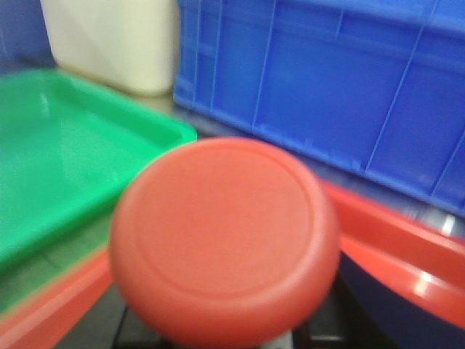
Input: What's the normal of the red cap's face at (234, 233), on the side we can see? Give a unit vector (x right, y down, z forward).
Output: (0.00, -0.64, -0.77)
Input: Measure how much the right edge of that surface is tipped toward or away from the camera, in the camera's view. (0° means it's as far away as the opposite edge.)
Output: 0 deg
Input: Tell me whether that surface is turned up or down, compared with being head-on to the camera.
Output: Up
